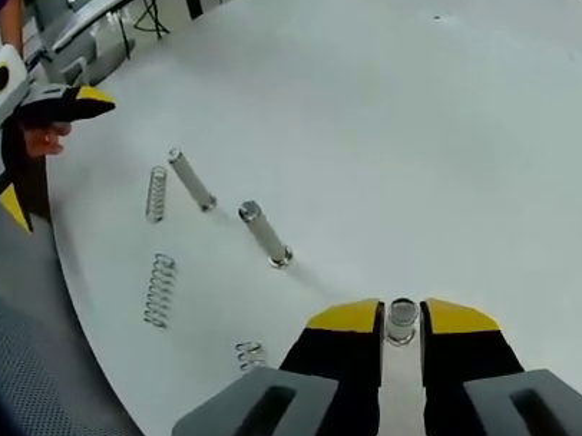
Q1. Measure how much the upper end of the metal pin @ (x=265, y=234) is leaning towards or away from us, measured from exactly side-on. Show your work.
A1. Ends: upper (x=244, y=202); lower (x=286, y=265)
Axis, lower to upper (right, down, forward): x=-0.25, y=-0.51, z=-0.82
Result: Towards us by 57°.

